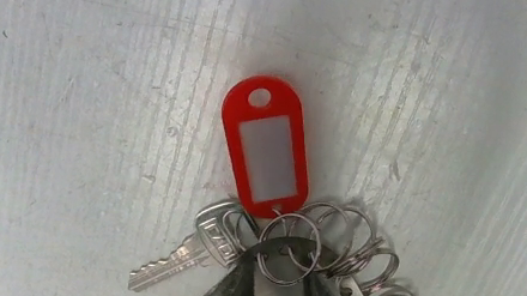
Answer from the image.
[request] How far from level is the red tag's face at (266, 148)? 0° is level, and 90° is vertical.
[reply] 2 deg
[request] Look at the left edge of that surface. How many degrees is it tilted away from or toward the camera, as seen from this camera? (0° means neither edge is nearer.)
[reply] Away by 2 deg
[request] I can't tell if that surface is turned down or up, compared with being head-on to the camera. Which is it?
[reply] Down
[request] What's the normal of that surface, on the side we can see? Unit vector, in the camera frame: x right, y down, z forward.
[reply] (-0.04, 0.29, -0.96)
